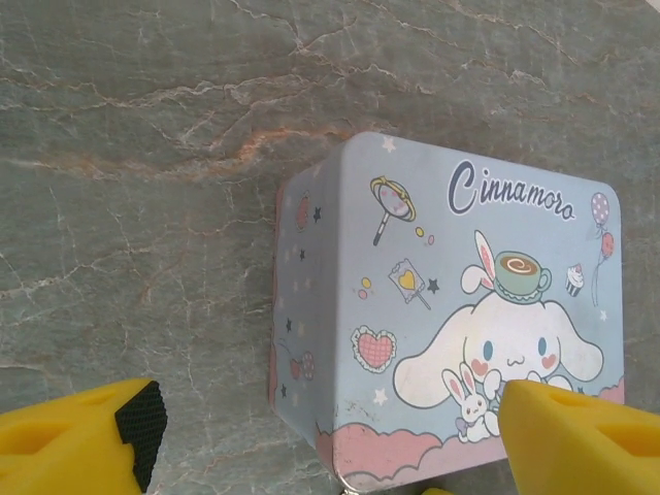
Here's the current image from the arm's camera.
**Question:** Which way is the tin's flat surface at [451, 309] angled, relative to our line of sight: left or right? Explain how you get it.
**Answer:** Normal (right, down, forward): x=0.45, y=-0.04, z=-0.89
Result: Right.

